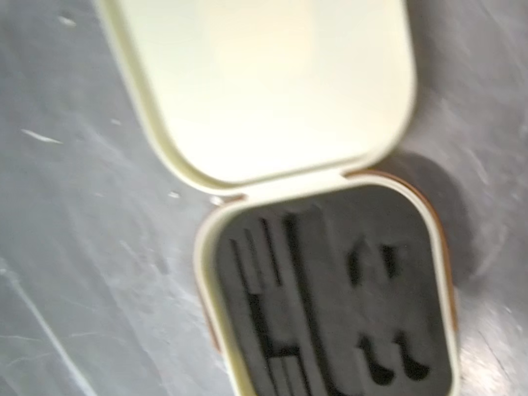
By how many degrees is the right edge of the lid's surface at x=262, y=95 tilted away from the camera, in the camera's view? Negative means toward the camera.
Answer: -30
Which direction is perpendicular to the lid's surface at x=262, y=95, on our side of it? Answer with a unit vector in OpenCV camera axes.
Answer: [-0.50, 0.06, -0.86]
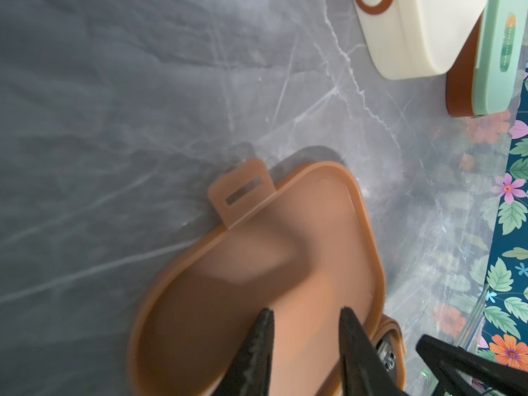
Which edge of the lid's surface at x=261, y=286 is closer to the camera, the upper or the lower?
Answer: upper
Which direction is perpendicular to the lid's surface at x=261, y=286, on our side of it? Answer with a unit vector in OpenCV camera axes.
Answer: [0.52, 0.20, -0.83]
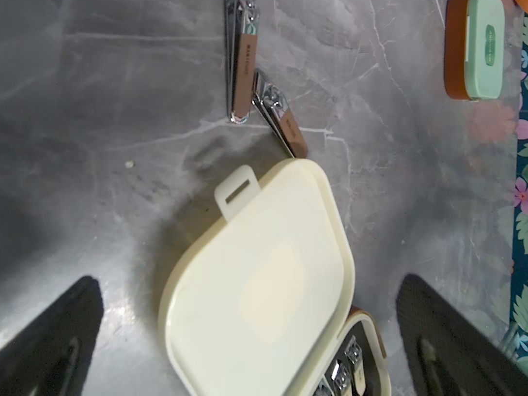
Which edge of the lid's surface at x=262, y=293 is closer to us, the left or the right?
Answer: left
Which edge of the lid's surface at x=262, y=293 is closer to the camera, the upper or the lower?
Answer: upper
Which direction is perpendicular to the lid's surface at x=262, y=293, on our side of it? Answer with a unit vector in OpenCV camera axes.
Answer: [0.67, 0.20, -0.72]
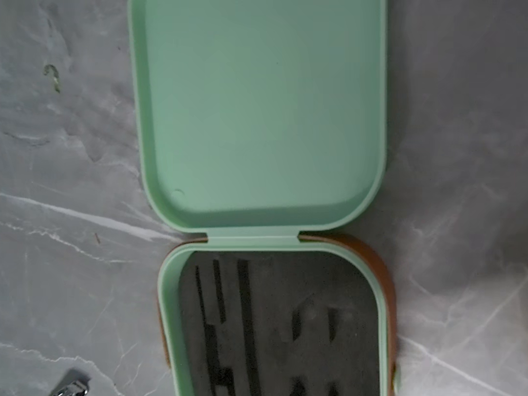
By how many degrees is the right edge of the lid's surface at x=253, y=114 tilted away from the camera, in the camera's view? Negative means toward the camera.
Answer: -29
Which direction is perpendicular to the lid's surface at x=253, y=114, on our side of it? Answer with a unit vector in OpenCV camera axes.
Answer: [-0.46, 0.03, -0.89]
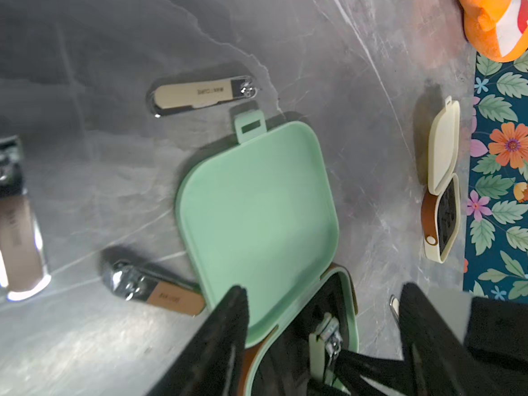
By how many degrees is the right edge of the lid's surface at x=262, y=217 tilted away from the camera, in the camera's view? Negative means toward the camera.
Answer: 41
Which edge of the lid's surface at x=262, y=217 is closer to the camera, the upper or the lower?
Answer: upper
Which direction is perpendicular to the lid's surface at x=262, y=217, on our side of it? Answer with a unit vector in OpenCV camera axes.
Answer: [0.64, 0.19, -0.75]
